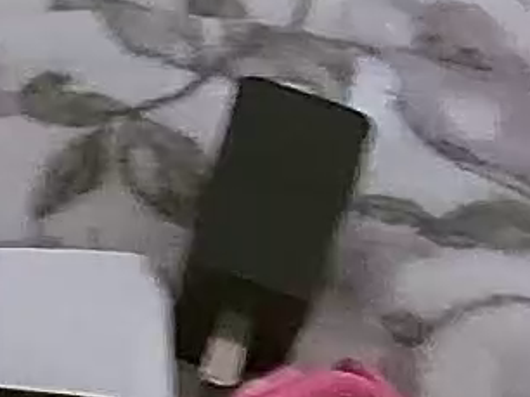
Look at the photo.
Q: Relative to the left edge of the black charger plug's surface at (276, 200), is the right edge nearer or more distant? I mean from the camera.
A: More distant.
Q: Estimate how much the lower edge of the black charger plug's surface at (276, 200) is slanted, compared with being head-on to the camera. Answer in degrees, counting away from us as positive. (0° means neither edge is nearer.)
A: -33
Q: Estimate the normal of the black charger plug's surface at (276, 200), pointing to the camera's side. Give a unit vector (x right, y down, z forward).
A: x=0.20, y=-0.53, z=-0.82
